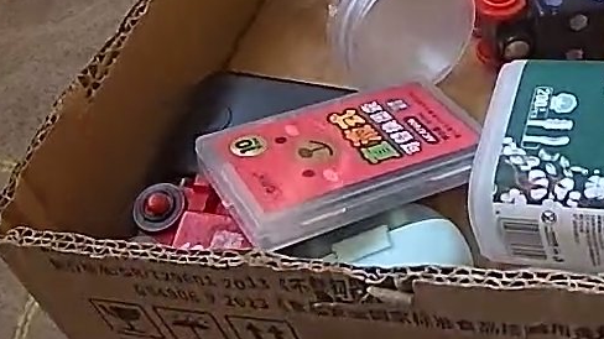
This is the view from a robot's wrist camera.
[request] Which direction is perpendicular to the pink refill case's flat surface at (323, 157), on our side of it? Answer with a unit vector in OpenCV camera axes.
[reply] x=-0.06, y=-0.83, z=-0.56
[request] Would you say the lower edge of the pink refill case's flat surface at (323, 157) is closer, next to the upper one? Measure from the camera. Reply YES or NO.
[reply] YES
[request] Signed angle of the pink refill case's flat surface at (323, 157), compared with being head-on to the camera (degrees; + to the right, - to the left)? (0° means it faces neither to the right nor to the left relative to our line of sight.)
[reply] -4
